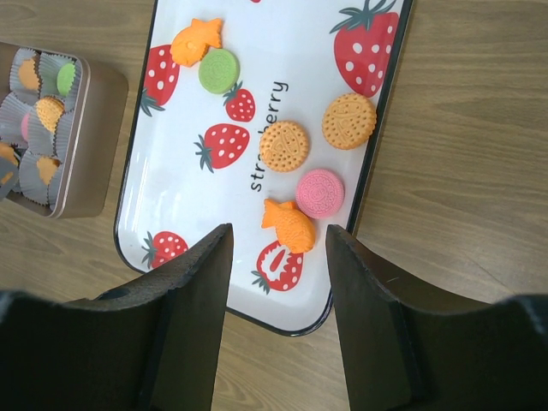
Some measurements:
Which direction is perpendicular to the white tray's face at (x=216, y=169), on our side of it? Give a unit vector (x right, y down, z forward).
(-0.40, 0.01, -0.92)
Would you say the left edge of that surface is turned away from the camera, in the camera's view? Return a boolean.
True
